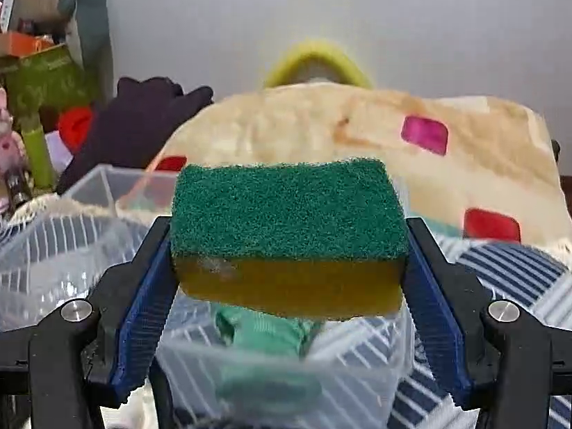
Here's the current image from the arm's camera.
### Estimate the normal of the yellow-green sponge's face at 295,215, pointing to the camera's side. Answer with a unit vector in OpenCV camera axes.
(0.03, -0.59, -0.81)

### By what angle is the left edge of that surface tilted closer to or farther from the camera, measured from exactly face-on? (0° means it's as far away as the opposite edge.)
3° closer.

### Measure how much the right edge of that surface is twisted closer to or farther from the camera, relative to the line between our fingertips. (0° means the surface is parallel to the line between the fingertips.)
1° farther.

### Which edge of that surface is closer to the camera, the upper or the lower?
Lower.

